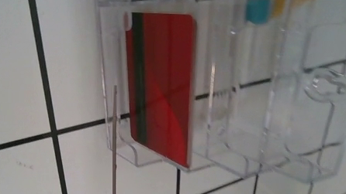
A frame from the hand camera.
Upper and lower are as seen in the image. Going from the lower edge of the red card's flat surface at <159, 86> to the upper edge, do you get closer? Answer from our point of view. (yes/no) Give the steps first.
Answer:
Normal (right, down, forward): (-0.69, 0.22, -0.69)
Result: yes
